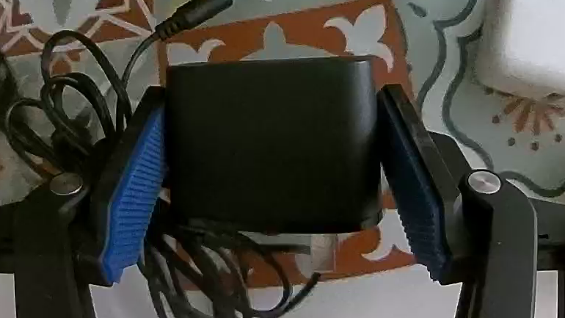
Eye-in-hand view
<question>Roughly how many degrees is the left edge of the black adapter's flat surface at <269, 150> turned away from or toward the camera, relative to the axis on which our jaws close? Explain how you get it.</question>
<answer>Normal (right, down, forward): x=-0.11, y=0.14, z=-0.98
Line between the fingertips: x=1.00, y=0.00, z=0.03
Result: 8° away</answer>
